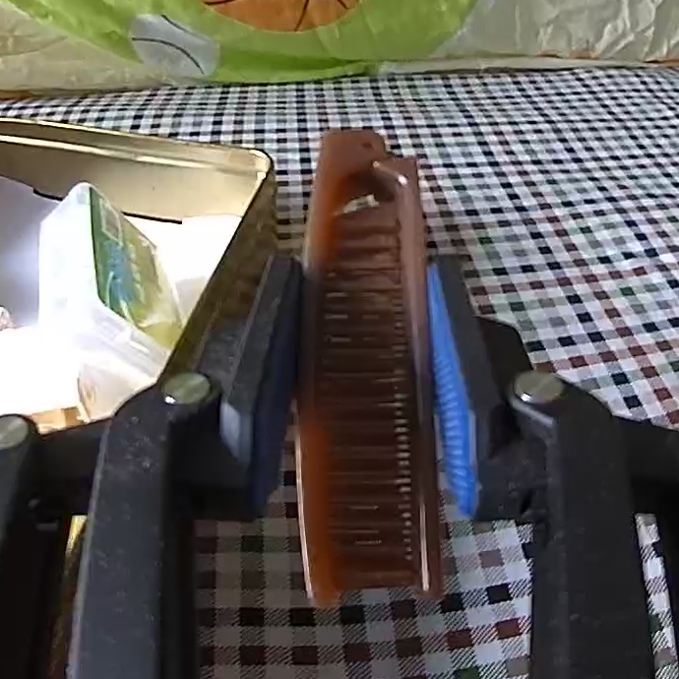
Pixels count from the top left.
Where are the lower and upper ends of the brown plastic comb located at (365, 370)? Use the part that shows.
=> (373, 605) and (357, 130)
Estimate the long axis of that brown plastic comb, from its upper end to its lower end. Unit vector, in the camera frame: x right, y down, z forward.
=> (0.02, 0.97, -0.25)
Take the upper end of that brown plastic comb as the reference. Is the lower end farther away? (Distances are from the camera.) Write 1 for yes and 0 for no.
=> 0
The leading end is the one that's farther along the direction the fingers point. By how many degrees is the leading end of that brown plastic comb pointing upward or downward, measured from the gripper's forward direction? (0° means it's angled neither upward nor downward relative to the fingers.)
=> 40° up.
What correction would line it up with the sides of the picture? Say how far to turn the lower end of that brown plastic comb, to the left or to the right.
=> Turn it 2° left.
